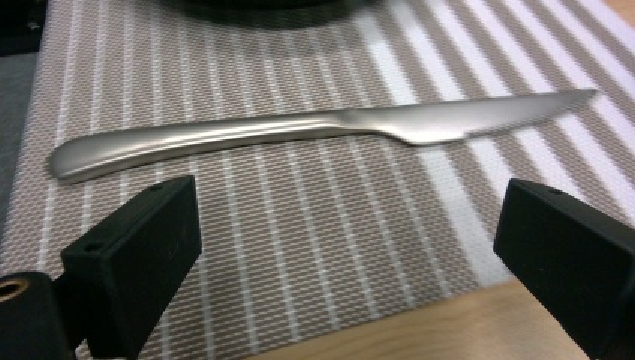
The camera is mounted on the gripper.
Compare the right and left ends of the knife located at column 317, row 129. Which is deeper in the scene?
the right end
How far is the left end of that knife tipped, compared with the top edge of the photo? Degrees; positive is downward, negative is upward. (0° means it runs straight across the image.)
5
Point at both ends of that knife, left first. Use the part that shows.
column 45, row 151 and column 594, row 107
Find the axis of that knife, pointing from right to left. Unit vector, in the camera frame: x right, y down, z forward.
x=-0.99, y=0.09, z=-0.10
